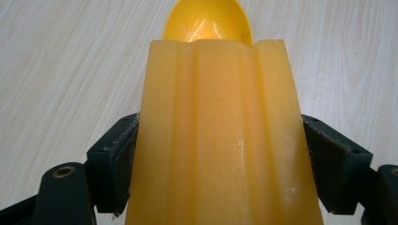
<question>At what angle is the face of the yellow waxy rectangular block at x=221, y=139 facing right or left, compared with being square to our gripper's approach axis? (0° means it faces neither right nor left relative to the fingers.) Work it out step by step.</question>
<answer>Normal (right, down, forward): [-0.01, -0.35, -0.94]
Fingers: [0.00, -0.30, 0.95]
Result: 0°</answer>
